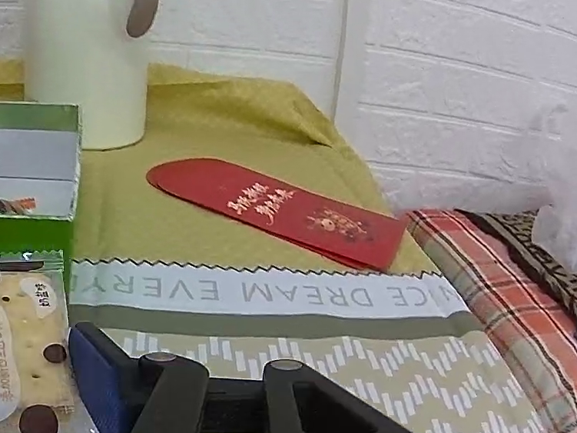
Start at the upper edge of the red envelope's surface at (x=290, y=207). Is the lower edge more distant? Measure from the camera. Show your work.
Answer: Normal (right, down, forward): (0.18, -0.89, -0.42)
Result: No
